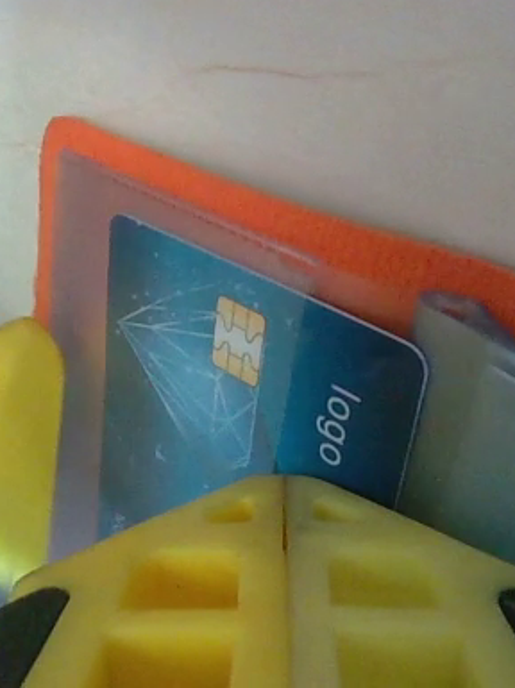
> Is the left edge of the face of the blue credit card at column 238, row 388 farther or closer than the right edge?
Farther.
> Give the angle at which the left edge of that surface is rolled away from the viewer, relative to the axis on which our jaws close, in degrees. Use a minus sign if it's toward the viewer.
36
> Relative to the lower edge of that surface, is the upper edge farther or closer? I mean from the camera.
Closer.
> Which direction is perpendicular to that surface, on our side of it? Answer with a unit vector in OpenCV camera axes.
[-0.61, 0.31, -0.72]
